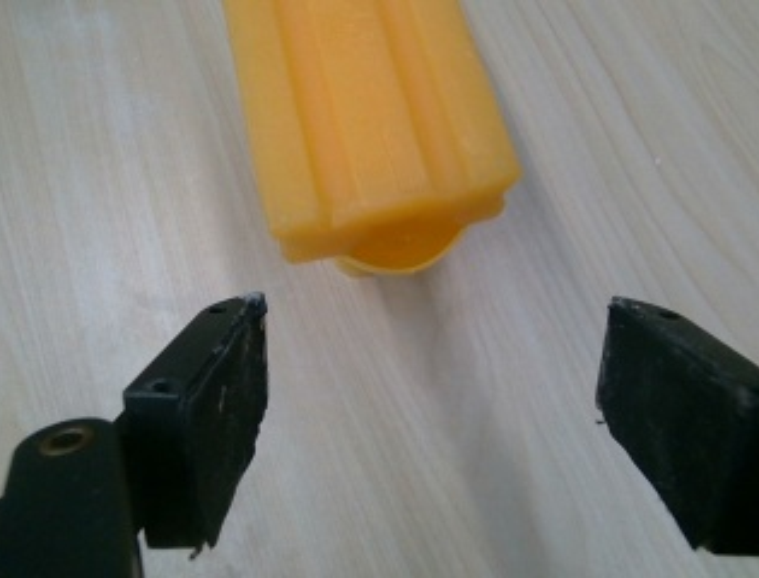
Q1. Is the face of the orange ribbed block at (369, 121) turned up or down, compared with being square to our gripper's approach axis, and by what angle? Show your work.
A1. Normal (right, down, forward): x=0.02, y=-0.28, z=-0.96
Fingers: x=0.00, y=-0.31, z=0.95
Result: 34 deg up

